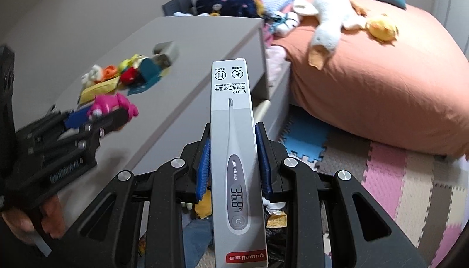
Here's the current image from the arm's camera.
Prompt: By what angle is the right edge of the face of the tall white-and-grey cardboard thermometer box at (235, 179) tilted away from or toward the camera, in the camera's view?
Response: 2° toward

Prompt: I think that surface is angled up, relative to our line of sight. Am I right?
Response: yes

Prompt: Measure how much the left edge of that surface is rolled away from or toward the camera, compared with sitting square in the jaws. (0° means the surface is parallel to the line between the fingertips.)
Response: 3° away

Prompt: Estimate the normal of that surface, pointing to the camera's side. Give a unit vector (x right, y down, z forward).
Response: (-0.04, -0.39, -0.92)

